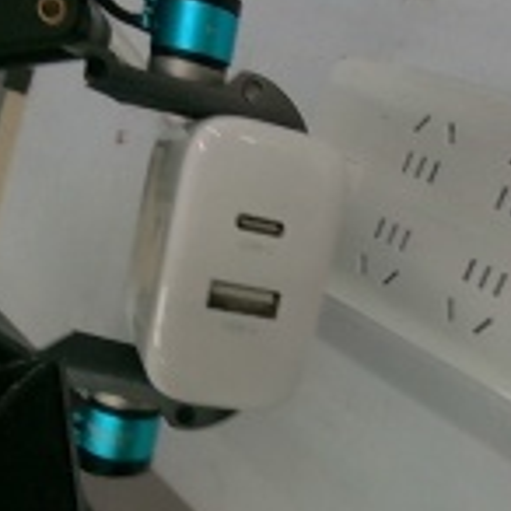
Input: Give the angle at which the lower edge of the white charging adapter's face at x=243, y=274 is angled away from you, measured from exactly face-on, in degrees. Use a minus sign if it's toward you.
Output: 7
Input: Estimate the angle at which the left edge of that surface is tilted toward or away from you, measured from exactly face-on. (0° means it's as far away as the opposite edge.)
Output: toward by 7°
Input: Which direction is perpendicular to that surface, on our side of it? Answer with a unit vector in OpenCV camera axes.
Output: (0.14, 0.10, -0.99)
